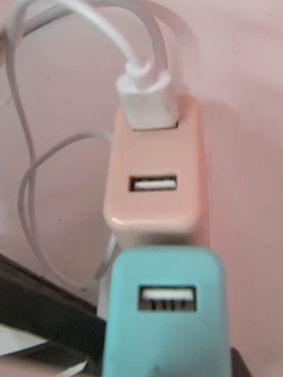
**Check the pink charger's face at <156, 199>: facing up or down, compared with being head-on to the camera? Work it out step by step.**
Normal (right, down, forward): (-0.19, -0.44, -0.88)
Result: up

